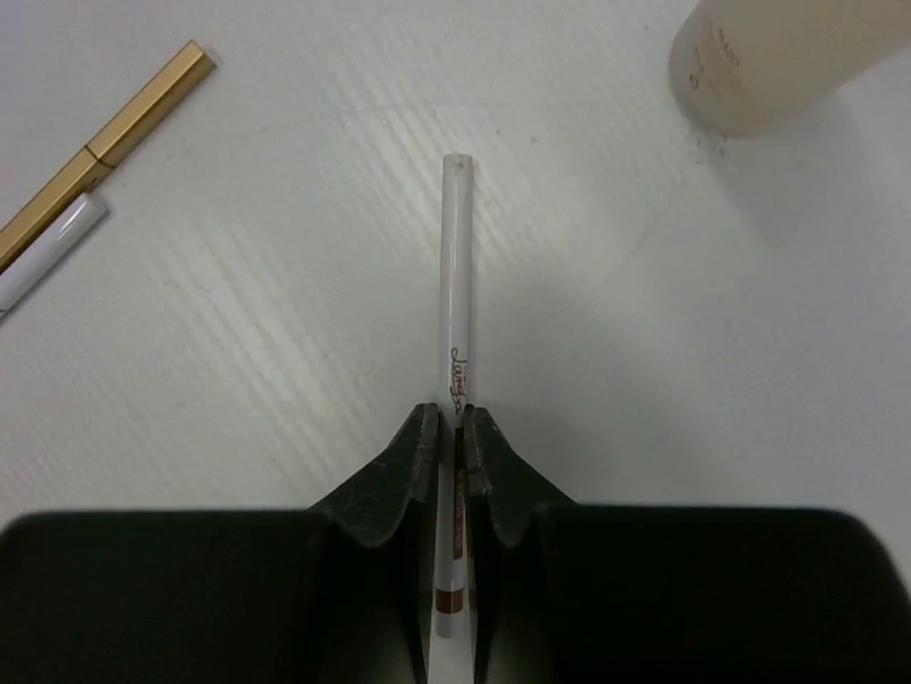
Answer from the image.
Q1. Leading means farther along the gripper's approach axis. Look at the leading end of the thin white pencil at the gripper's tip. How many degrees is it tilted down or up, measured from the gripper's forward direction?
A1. 43° up

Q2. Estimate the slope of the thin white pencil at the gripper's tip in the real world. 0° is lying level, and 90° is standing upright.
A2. 1°

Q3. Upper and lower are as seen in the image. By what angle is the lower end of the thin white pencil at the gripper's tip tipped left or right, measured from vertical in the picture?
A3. 1° left

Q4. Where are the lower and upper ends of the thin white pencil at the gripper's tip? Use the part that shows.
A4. <448, 636> and <458, 154>

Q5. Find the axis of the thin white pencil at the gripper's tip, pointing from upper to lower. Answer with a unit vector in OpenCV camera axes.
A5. (-0.02, 1.00, 0.04)

